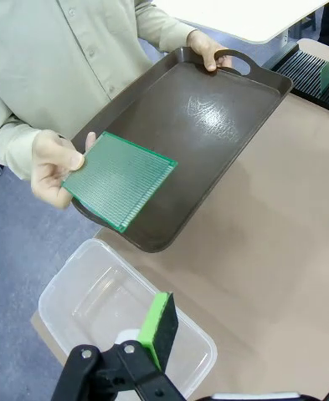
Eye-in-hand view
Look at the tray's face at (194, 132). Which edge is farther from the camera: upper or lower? Upper.
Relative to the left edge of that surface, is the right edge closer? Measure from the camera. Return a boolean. True
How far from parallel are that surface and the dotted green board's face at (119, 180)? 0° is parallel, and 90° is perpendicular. 1 deg.
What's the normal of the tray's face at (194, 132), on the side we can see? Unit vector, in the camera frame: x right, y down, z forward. [-0.29, -0.45, -0.85]
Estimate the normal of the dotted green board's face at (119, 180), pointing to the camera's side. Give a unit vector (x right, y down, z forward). [-0.31, -0.45, -0.84]
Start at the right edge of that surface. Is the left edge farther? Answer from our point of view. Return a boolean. True
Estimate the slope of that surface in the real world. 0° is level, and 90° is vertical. 3 deg.
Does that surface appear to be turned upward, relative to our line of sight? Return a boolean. True
